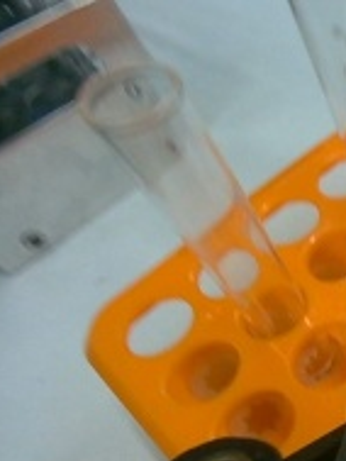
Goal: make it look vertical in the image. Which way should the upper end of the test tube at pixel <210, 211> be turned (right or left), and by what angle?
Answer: Turn it 33 deg right.
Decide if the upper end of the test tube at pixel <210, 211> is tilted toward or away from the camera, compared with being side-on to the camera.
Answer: Toward.
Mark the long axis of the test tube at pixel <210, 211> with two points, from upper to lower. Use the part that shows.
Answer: <117, 69> and <287, 330>
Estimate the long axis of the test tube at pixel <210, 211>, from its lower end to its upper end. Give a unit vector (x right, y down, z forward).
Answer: [-0.41, -0.61, -0.68]
